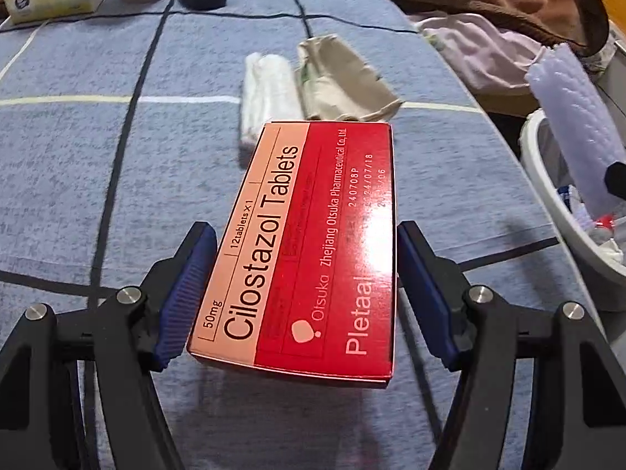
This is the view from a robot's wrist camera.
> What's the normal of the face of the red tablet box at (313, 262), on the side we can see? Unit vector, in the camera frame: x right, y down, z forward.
(-0.10, -0.57, -0.81)
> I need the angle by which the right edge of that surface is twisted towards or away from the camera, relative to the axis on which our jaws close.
Towards the camera by 7°.
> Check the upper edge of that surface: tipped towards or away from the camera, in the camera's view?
Away from the camera.
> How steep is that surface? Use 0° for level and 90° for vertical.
17°.
